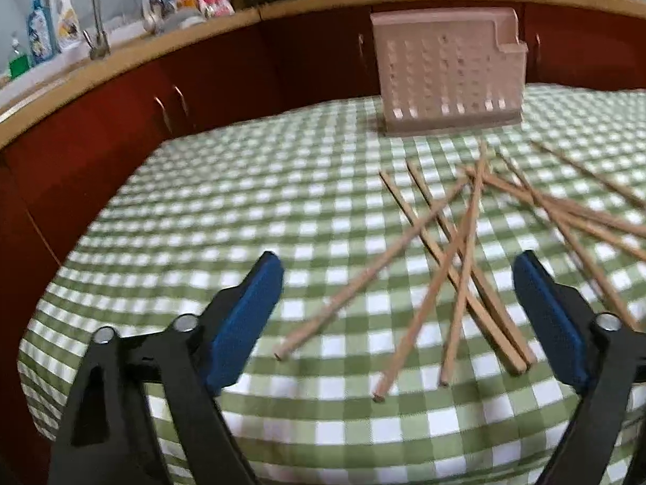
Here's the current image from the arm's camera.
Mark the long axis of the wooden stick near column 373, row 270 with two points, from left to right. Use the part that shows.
column 275, row 357 and column 466, row 178

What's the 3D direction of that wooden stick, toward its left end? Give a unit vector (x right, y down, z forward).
(-0.73, 0.58, -0.36)

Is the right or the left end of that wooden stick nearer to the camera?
Left.

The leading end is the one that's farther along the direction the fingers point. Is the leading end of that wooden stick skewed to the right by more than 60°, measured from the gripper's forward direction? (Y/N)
N

